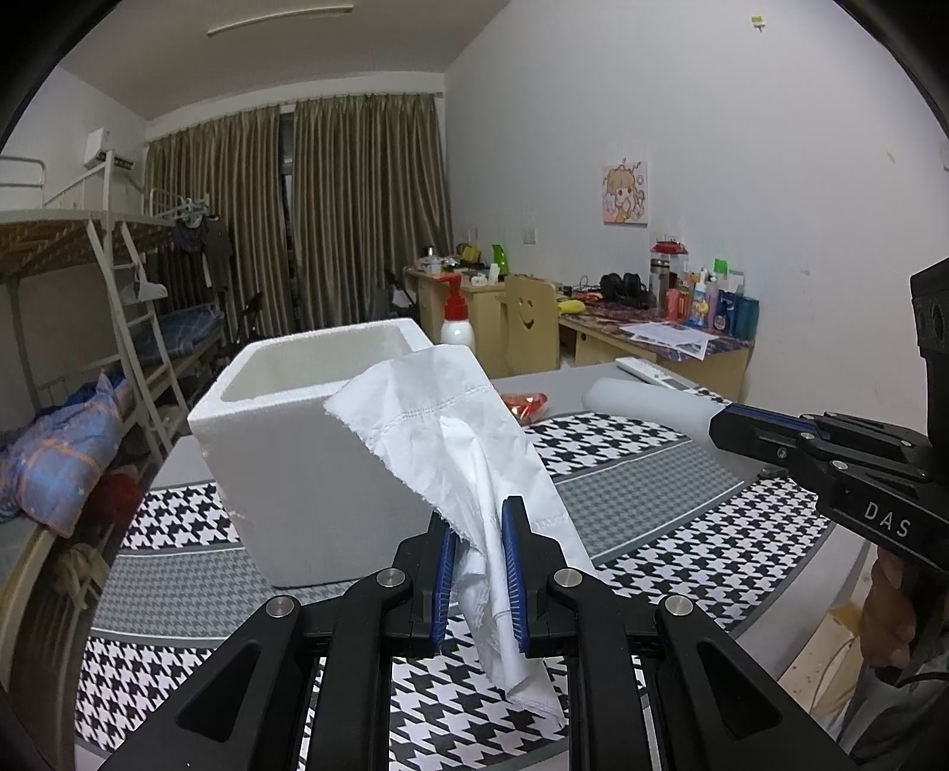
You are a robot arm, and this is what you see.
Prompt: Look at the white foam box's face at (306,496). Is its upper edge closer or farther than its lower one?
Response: closer

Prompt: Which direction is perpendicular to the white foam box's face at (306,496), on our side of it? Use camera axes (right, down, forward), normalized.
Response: (0.31, 0.36, -0.88)

